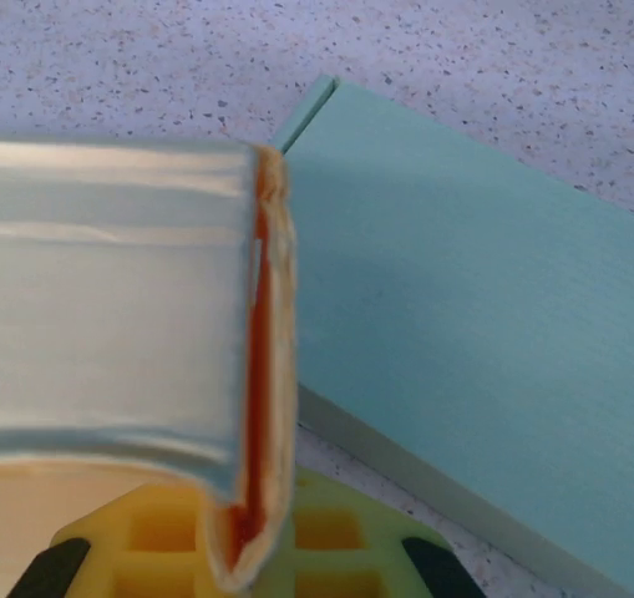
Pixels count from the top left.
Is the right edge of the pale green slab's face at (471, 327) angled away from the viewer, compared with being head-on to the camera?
yes
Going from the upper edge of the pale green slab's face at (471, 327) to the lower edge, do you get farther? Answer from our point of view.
no
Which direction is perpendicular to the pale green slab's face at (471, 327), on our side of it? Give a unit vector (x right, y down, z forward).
x=0.11, y=-0.38, z=-0.92
